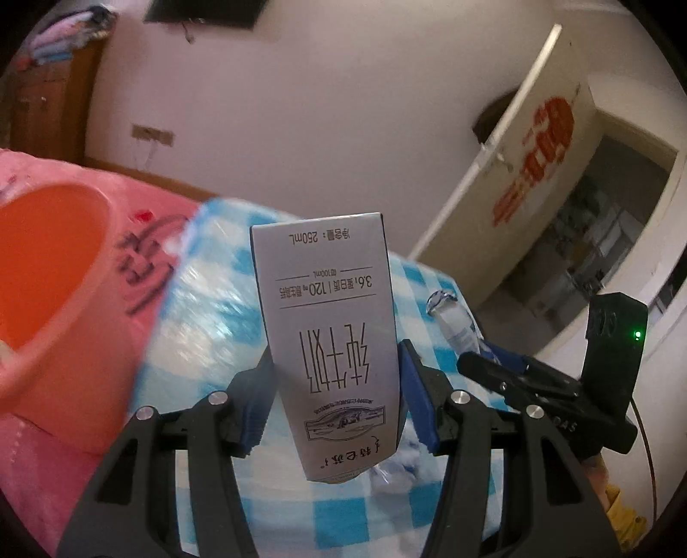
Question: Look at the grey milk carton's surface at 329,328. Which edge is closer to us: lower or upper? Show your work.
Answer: Normal (right, down, forward): (0.18, 0.07, -0.98)
Result: The upper edge

